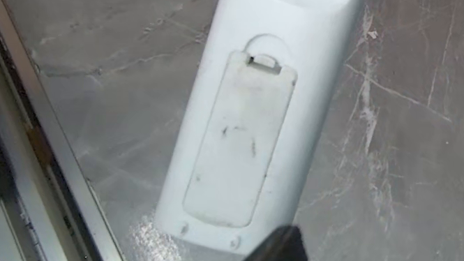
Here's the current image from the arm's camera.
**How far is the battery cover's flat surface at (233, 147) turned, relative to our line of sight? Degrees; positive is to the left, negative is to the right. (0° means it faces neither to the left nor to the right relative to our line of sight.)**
25

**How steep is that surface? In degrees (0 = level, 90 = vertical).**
33°

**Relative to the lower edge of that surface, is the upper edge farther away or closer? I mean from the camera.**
closer

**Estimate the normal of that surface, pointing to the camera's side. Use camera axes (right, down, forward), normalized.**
(-0.40, 0.33, -0.86)

